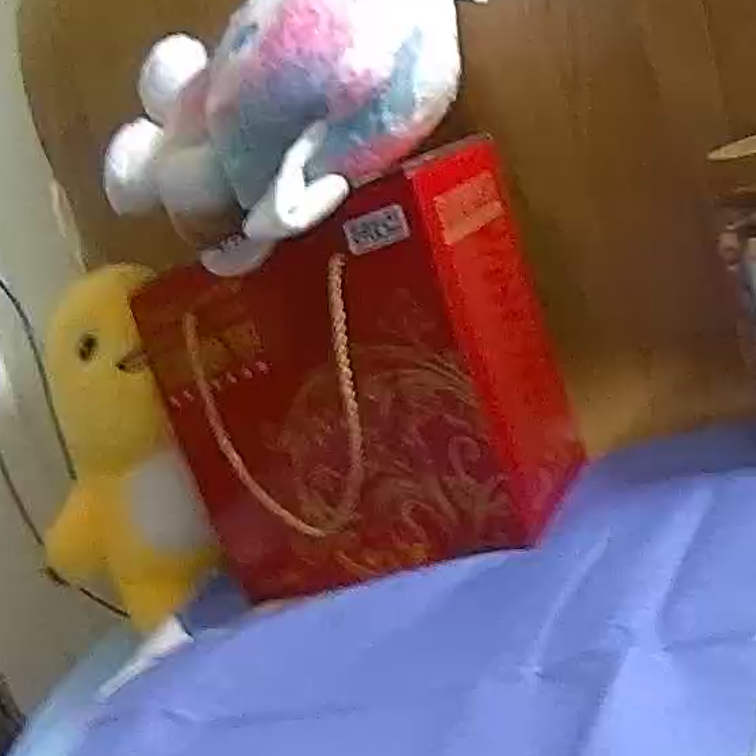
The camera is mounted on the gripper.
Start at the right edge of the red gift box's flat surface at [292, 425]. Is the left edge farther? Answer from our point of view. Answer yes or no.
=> yes
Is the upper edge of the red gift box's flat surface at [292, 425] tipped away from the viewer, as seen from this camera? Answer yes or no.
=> no
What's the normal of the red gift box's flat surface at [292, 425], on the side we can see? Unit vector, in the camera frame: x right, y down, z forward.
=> (-0.44, 0.36, -0.83)
